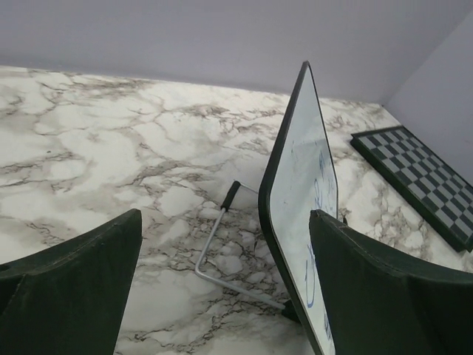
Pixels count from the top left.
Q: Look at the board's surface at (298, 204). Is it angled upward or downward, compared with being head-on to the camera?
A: up
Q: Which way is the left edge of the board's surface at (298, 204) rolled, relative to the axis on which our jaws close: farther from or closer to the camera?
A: closer
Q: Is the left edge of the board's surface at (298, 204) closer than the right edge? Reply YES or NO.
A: YES
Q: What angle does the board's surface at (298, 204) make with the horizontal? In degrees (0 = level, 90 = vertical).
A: 43°
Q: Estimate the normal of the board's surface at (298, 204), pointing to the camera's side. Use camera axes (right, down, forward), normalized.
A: (0.89, -0.14, -0.43)
